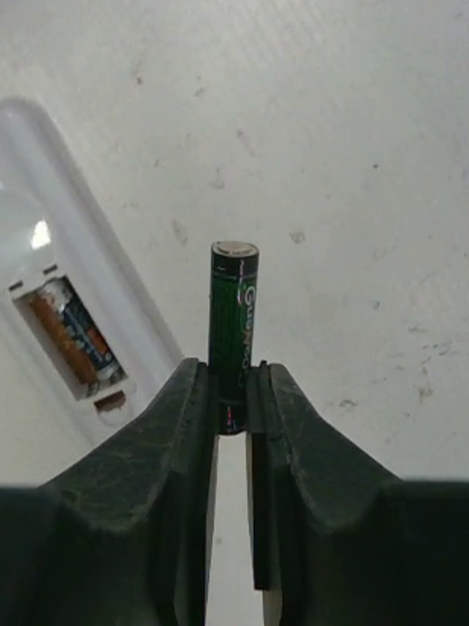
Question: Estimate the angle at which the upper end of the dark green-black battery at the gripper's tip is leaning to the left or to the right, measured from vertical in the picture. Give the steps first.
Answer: Ends: upper 234,242; lower 229,434
Result: 1° right.

